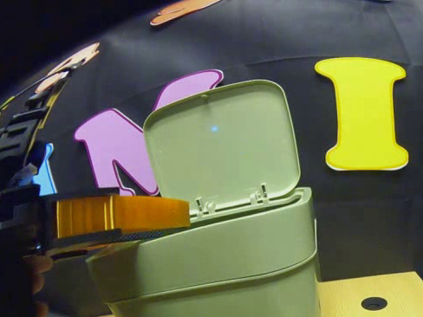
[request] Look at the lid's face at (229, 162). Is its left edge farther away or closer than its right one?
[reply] farther away
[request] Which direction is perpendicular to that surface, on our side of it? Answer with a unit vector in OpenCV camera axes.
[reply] [-0.33, -0.01, -0.94]
